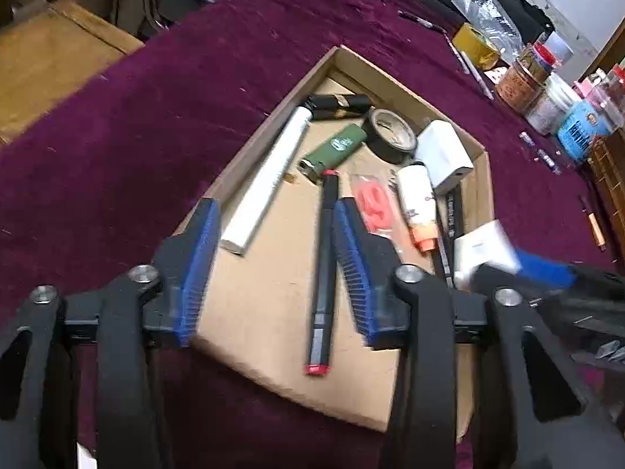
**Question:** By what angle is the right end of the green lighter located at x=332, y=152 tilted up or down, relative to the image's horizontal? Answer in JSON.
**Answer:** {"direction": "up", "degrees": 35}

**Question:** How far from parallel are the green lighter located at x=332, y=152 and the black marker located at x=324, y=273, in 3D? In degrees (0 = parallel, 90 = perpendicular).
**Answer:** 39 degrees

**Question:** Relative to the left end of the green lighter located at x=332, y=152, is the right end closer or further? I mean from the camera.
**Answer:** further

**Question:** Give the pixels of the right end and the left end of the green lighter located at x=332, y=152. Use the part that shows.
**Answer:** x=363, y=130 and x=301, y=174

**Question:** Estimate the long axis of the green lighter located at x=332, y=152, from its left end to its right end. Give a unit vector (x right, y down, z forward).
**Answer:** x=0.61, y=-0.54, z=0.58

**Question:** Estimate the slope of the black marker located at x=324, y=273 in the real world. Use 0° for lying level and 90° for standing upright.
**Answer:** 0 degrees

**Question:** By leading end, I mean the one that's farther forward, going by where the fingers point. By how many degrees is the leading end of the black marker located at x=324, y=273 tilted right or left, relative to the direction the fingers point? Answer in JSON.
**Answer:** {"direction": "right", "degrees": 8}

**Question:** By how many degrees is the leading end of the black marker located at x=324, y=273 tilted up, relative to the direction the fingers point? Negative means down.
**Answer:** 28

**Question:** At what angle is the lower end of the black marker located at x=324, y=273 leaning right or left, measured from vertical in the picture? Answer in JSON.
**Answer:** {"direction": "left", "degrees": 3}

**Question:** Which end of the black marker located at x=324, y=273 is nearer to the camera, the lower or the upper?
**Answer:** lower

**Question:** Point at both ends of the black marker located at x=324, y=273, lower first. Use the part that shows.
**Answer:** x=317, y=376 and x=327, y=170

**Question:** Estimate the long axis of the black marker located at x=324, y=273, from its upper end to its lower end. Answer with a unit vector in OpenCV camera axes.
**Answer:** x=-0.04, y=0.88, z=-0.47

